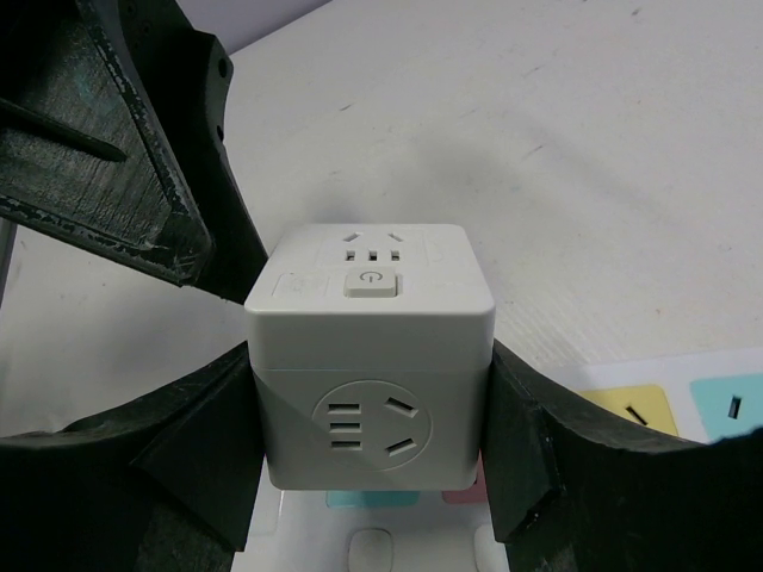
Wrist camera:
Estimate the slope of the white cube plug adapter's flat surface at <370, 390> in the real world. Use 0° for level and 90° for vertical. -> 63 deg.
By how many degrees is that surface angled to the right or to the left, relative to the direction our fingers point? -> 0 deg.
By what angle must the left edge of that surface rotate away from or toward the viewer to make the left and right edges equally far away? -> Turn it toward the viewer by 3 deg.
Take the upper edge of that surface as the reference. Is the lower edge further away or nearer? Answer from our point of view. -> Further away.
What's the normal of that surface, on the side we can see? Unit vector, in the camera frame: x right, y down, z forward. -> (-0.03, 0.41, -0.91)
